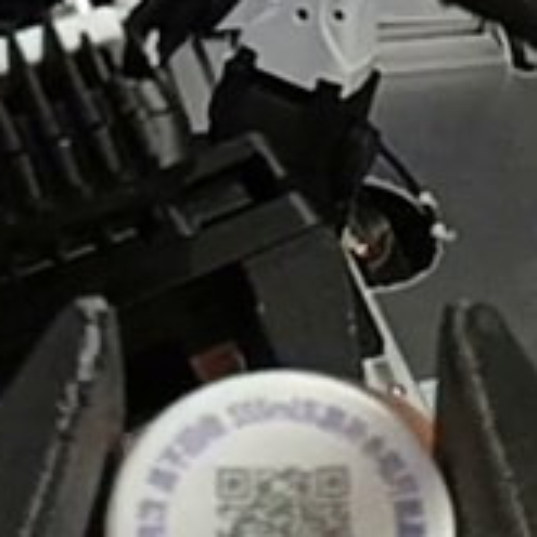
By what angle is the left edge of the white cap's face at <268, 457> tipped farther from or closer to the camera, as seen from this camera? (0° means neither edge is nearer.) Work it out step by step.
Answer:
Normal (right, down, forward): x=0.02, y=-0.39, z=-0.92
Result: 1° closer
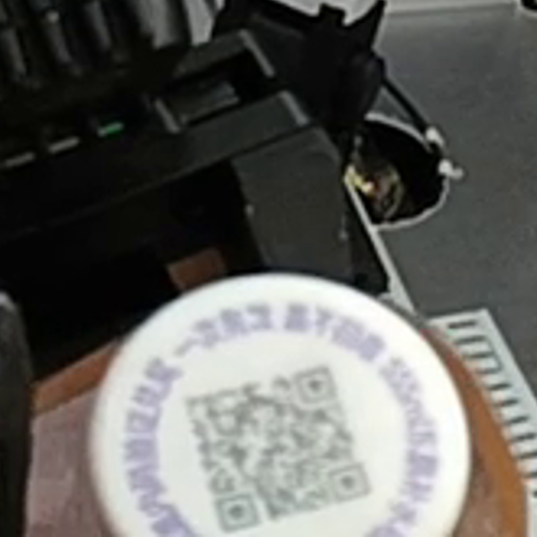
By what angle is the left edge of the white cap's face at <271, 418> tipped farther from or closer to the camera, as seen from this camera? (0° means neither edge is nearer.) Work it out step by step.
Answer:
Normal (right, down, forward): x=0.11, y=-0.32, z=-0.94
Result: 6° closer
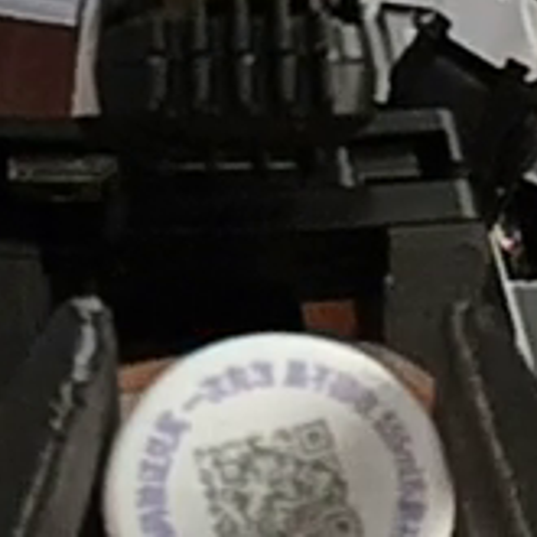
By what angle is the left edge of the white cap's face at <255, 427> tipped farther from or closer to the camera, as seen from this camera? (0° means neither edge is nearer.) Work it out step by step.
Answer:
Normal (right, down, forward): x=0.15, y=-0.19, z=-0.97
Result: 8° closer
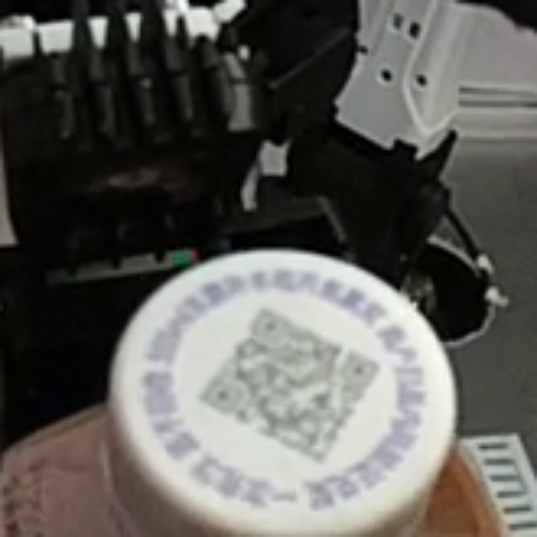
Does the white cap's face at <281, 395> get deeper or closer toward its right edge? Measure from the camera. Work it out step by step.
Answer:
Normal (right, down, forward): x=0.14, y=-0.52, z=-0.84
Result: deeper
